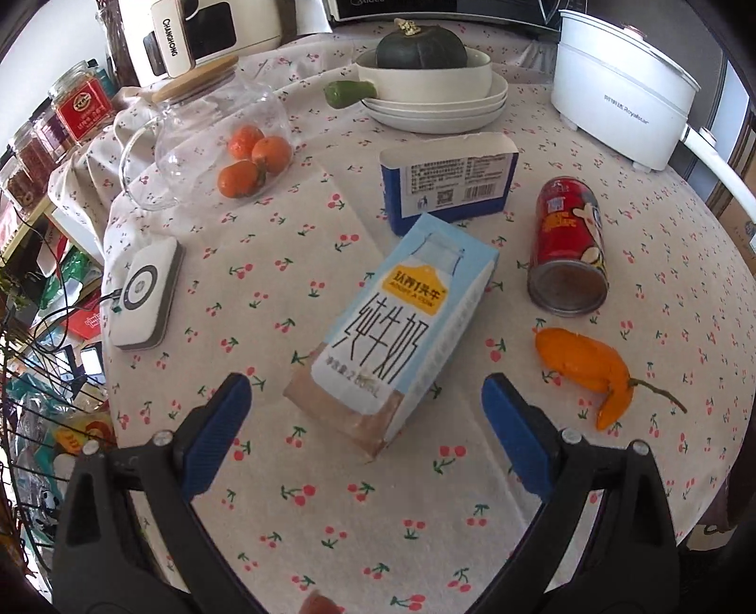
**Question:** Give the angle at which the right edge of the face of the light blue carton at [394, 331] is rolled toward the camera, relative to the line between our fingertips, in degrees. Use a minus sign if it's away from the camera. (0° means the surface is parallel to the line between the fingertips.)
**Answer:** 5

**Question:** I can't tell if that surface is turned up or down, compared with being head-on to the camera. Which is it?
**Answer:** Up

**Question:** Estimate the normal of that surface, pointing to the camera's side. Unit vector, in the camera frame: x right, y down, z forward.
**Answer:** [-0.03, -0.43, -0.90]

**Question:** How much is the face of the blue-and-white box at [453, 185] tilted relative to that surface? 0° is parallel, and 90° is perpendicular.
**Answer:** 85 degrees

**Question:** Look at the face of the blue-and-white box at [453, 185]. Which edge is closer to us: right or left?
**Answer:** The left edge

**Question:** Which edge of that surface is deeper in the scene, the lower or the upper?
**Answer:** The lower edge

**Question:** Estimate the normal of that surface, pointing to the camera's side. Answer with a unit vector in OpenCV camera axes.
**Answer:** [0.27, 0.83, -0.49]

